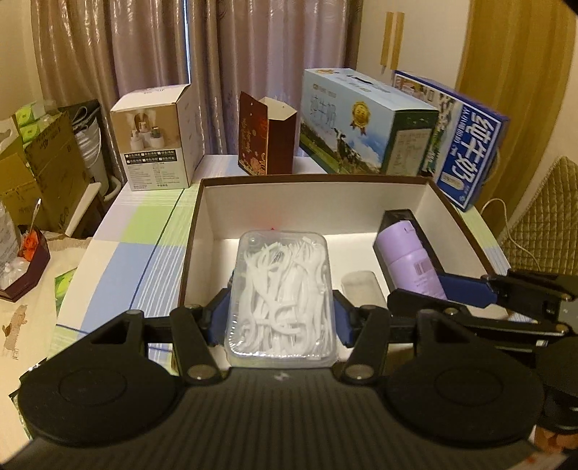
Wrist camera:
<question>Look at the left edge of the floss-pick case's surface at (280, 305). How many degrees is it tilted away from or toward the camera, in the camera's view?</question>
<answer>Toward by 1 degree.</answer>
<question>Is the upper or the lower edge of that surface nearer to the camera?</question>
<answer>Lower.</answer>
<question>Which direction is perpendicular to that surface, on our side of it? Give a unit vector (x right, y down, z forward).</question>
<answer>(0.04, -0.68, -0.73)</answer>
